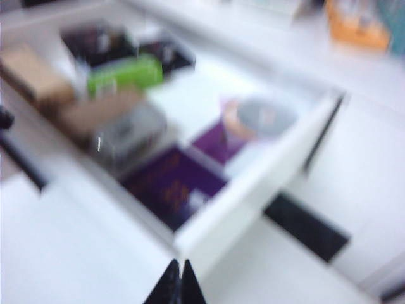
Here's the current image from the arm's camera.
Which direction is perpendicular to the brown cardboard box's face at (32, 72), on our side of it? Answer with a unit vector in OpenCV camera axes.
[0.06, -0.67, -0.74]
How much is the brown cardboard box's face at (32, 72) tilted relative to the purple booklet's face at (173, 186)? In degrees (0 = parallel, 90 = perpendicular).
5 degrees
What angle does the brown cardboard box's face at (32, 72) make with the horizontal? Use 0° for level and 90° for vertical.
3 degrees
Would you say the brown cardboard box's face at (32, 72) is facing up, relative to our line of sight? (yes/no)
yes
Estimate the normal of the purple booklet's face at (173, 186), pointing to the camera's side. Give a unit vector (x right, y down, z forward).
[0.08, -0.72, -0.68]
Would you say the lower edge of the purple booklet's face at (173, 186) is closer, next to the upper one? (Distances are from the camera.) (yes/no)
yes
